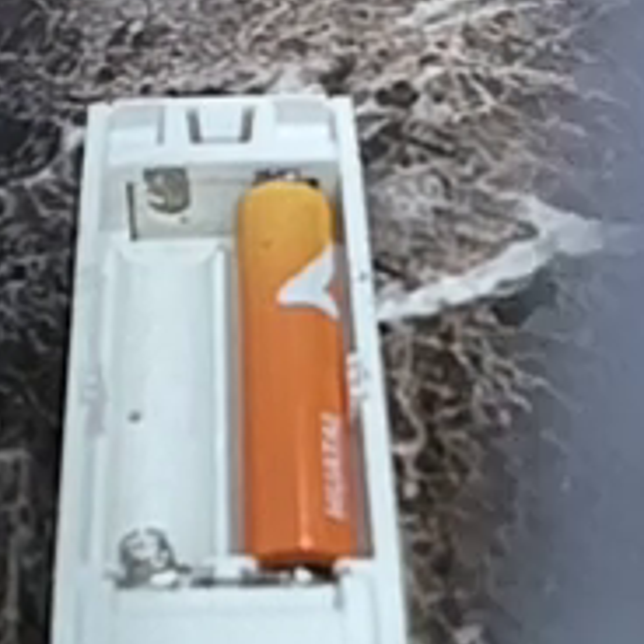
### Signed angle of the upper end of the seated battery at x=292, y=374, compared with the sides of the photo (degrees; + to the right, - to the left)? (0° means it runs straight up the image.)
-3

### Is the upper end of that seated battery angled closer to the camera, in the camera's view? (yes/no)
no

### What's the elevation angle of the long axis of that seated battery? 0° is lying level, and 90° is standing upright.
2 deg

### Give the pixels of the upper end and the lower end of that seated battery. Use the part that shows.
x=279, y=179 and x=302, y=570

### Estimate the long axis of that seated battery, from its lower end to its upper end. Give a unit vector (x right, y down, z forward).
(-0.06, -0.78, 0.63)

